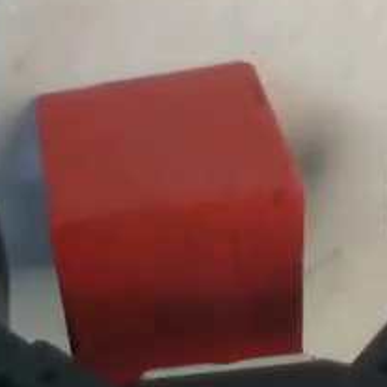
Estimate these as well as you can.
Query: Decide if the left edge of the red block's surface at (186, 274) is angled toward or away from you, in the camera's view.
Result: Toward
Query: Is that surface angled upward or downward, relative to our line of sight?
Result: Down
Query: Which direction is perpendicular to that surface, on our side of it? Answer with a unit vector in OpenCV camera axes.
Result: x=0.16, y=0.51, z=-0.84
